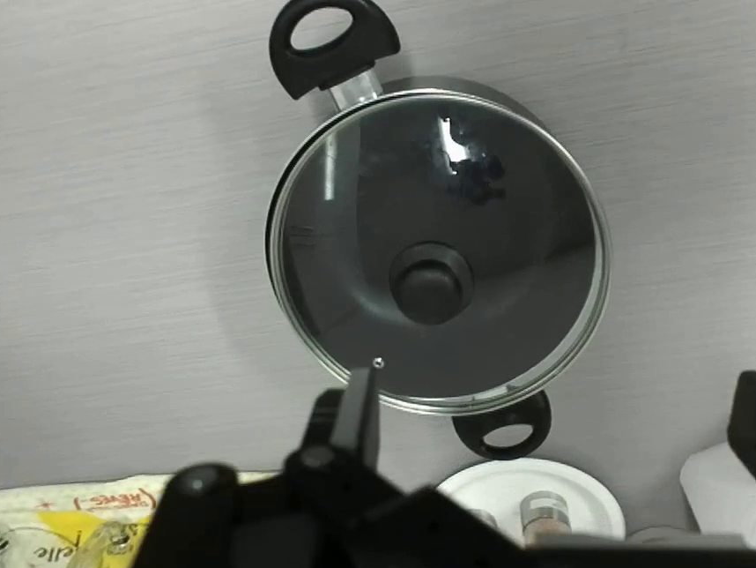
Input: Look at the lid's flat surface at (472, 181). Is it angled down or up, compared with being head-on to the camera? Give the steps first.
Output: Normal (right, down, forward): [-0.17, 0.46, -0.87]
Result: Down.
